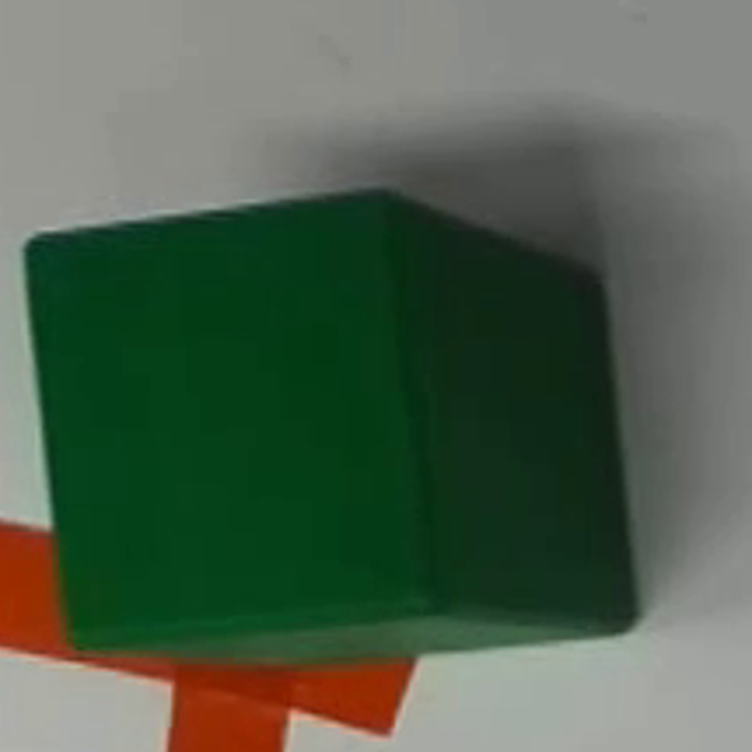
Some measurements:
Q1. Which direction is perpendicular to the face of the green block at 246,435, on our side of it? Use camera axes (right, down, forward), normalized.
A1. x=-0.52, y=-0.12, z=-0.84

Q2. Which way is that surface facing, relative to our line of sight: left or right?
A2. left

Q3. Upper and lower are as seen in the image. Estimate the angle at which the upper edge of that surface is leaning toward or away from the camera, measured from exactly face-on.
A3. 7 deg away

